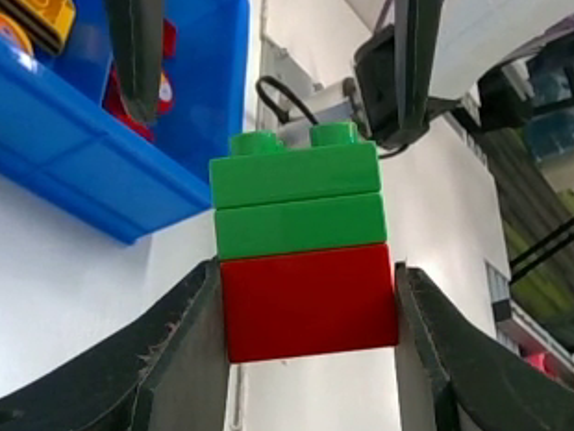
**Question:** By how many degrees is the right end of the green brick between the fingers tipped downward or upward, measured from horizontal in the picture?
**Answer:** Up by 7 degrees

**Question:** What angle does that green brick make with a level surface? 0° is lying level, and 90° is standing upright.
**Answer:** 60 degrees

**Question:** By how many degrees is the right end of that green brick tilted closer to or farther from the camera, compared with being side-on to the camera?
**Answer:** Closer by 4 degrees

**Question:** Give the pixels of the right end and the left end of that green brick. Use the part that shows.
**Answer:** [385, 218] and [216, 237]

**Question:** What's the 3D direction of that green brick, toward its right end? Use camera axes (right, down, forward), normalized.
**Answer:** [0.99, -0.11, -0.09]

